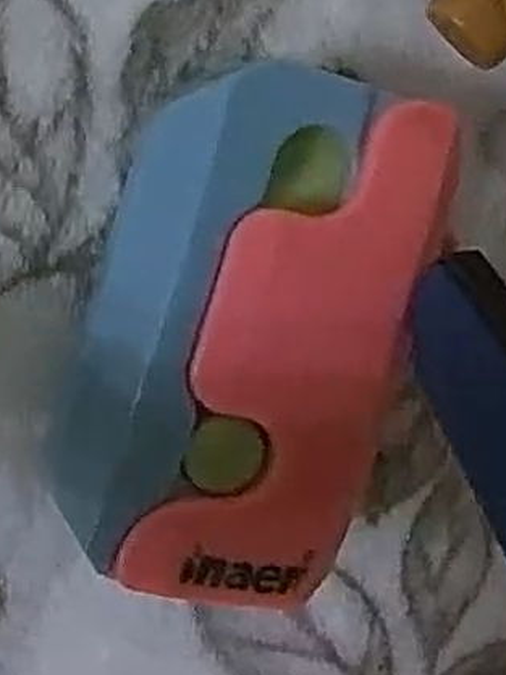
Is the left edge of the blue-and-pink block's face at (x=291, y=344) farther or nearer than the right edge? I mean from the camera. Nearer
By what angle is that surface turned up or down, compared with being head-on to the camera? Down by 11°
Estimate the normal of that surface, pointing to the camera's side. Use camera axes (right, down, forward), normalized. x=0.20, y=0.19, z=-0.96
